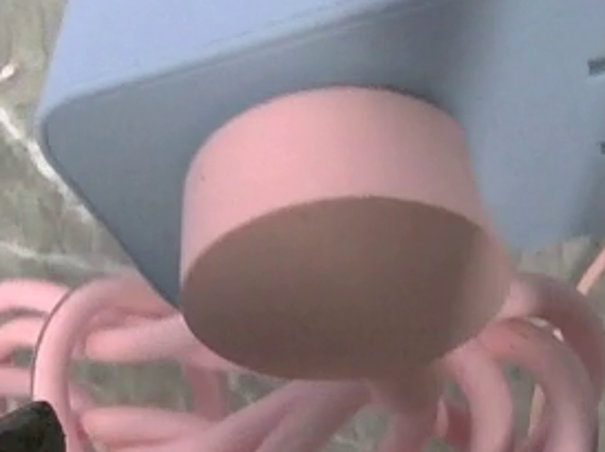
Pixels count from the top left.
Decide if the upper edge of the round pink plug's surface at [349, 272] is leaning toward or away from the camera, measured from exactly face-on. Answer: Toward the camera
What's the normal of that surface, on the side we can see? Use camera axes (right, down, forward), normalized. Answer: x=-0.01, y=0.66, z=-0.75
